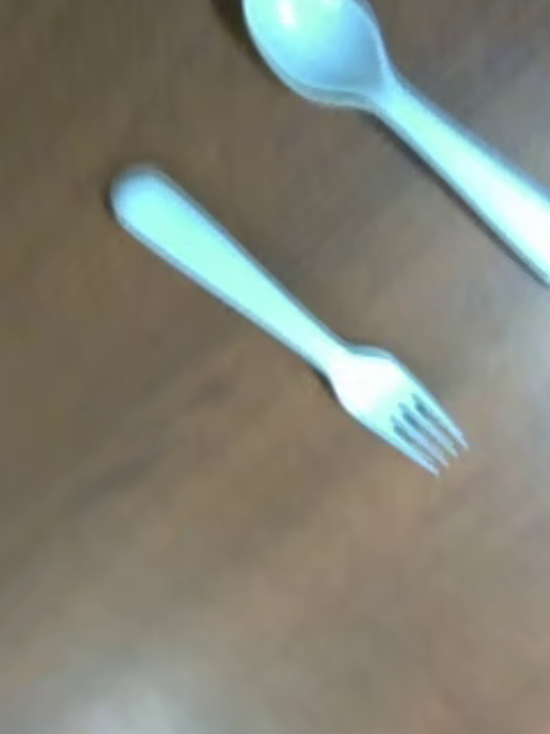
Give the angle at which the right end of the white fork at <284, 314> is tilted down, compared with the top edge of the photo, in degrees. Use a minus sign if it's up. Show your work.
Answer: Ends: right <457, 454>; left <116, 180>
Result: 39
